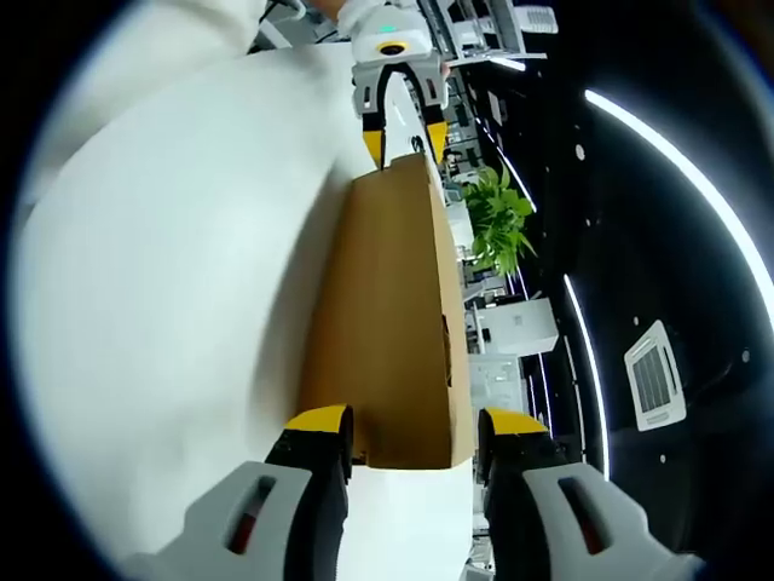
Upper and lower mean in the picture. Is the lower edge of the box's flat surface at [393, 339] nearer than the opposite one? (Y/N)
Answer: Y
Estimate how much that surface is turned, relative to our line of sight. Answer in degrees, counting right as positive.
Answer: -27
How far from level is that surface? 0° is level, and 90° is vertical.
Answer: 88°
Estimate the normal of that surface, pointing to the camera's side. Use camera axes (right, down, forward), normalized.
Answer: [-0.44, -0.54, -0.72]
